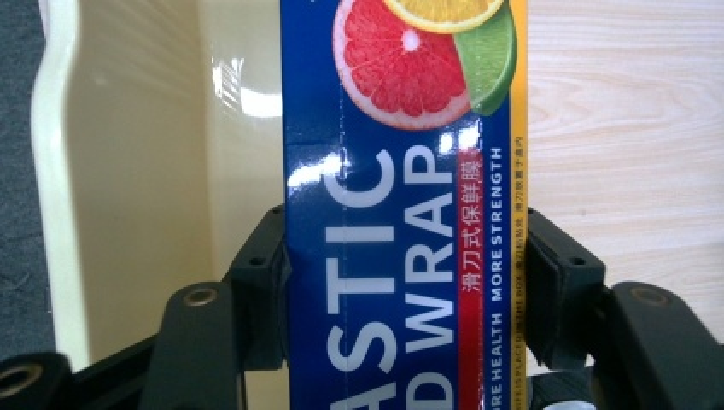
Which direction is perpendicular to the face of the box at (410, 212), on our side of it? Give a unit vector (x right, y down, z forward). (0.03, 0.01, -1.00)
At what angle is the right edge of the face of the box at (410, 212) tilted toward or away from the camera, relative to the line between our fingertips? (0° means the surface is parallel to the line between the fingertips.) away by 2°
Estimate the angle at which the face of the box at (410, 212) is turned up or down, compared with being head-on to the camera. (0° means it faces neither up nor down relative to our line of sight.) down by 2°
